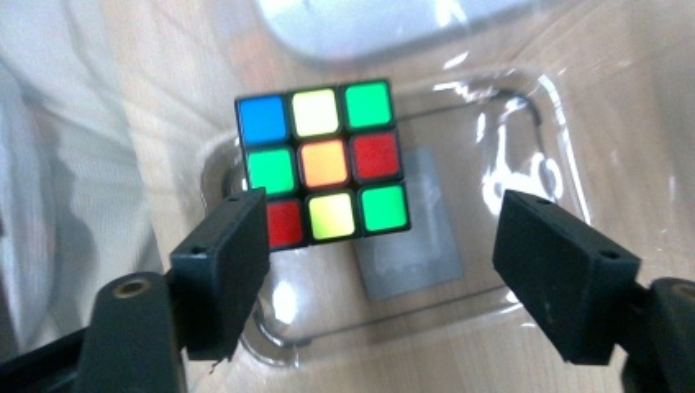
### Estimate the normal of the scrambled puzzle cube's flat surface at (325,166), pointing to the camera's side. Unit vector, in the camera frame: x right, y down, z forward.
(-0.01, 0.02, -1.00)

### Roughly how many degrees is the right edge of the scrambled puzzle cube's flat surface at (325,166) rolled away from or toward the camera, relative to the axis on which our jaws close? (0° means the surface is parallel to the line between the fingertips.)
1 deg toward the camera

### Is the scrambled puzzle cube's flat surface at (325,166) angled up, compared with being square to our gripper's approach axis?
yes

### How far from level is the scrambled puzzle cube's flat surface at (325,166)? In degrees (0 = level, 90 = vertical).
3 deg

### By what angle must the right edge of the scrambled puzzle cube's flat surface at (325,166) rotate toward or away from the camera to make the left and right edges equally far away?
turn it 4 deg away from the camera

